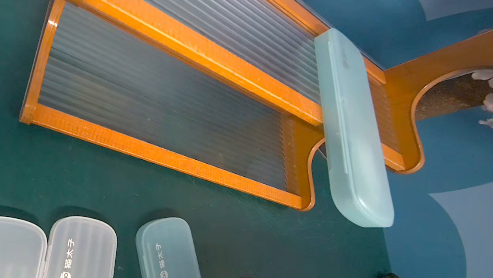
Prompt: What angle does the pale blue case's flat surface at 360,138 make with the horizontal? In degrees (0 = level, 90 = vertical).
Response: 3 degrees

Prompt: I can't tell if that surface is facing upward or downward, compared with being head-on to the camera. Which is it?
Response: up

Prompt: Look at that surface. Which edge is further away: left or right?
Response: right

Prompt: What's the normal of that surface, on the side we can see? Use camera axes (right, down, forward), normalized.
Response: [0.76, -0.26, -0.59]

